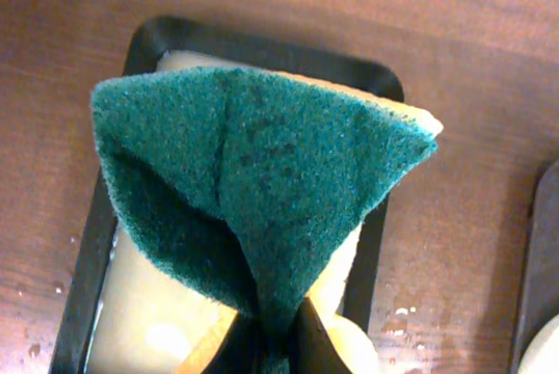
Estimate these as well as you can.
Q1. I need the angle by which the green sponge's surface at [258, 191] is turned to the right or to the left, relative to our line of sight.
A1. 5° left

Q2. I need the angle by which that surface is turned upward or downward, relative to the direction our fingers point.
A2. 27° up

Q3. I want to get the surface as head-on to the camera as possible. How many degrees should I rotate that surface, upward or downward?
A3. turn it 1° down

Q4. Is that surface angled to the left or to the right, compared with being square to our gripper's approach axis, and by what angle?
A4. 2° left

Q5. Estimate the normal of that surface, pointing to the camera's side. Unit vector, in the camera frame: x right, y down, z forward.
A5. x=-0.03, y=-0.02, z=-1.00

